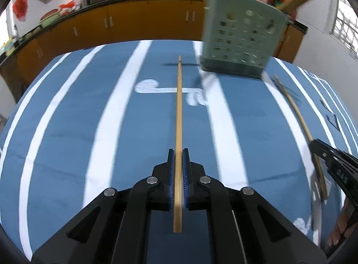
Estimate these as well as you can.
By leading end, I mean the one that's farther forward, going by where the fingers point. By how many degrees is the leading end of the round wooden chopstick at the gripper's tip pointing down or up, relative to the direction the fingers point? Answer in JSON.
{"direction": "up", "degrees": 33}
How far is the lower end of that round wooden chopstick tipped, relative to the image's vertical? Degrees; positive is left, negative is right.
0
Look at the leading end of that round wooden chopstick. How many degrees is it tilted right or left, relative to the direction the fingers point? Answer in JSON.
{"direction": "right", "degrees": 1}
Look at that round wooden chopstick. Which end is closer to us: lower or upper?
The lower end.
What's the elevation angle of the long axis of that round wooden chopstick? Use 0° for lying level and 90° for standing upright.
4°.
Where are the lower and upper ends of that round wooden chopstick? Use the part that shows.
column 178, row 232 and column 179, row 56
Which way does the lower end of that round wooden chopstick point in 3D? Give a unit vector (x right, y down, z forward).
x=-0.01, y=0.81, z=-0.59
